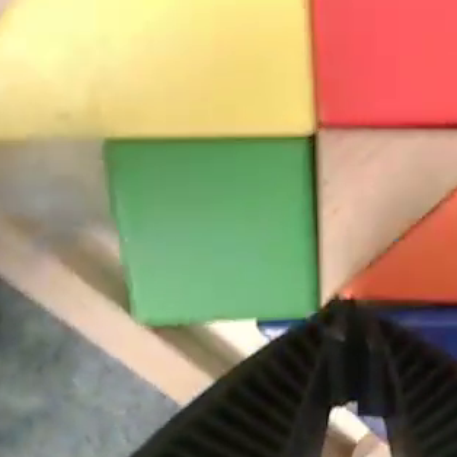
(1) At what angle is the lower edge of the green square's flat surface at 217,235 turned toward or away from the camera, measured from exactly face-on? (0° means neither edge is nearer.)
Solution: Away by 22°
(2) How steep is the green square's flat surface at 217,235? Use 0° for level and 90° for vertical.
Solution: 1°
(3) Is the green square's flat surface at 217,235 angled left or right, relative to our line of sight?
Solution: Left
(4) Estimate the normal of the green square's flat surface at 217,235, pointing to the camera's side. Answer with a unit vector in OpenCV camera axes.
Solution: x=-0.24, y=0.36, z=-0.90
